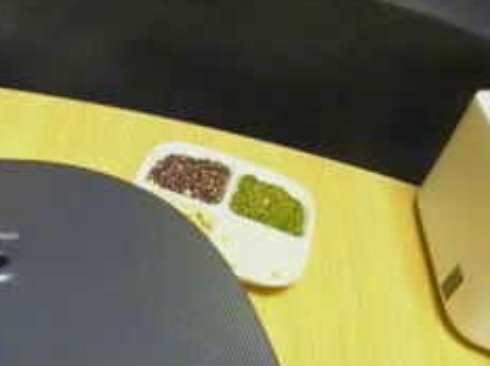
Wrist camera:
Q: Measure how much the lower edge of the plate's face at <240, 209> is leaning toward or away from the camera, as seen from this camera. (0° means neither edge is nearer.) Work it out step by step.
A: Normal (right, down, forward): [0.27, -0.77, -0.57]
Result: 51° toward.
